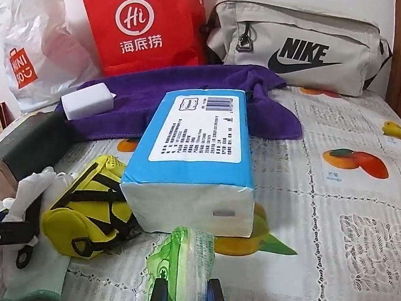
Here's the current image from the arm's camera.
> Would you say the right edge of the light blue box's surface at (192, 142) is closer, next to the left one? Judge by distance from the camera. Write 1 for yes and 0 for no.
1
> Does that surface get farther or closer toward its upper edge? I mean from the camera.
farther
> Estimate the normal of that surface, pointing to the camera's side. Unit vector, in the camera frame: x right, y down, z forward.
(-0.07, -0.81, -0.58)
